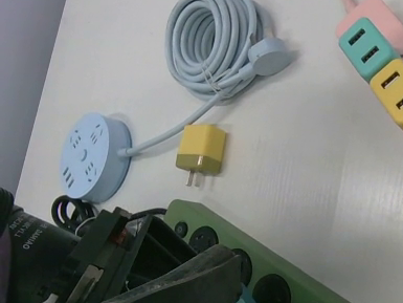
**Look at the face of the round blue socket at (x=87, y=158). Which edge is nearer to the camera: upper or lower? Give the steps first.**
Normal (right, down, forward): [-0.72, -0.27, -0.64]
Result: Lower

